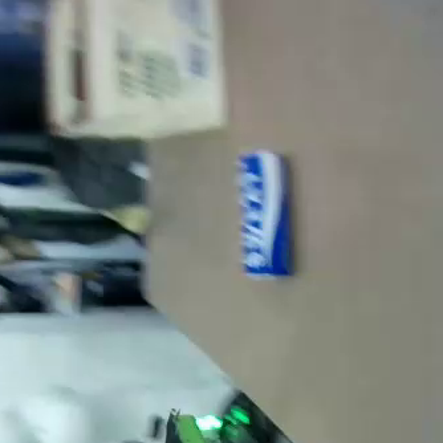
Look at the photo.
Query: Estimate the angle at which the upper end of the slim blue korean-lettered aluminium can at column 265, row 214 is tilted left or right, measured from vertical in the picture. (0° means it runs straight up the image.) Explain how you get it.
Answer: Ends: upper column 260, row 151; lower column 267, row 276
Result: Left by 3°.
